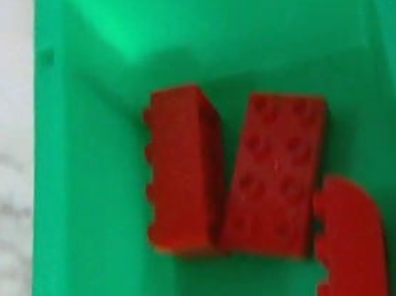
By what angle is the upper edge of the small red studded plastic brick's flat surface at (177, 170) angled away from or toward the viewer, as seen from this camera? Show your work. Normal (right, down, forward): [-0.36, -0.32, -0.88]
Result: 18° away.
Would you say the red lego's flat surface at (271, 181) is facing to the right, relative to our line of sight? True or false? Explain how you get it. Normal (right, down, forward): [-0.28, -0.33, -0.90]
Result: False.
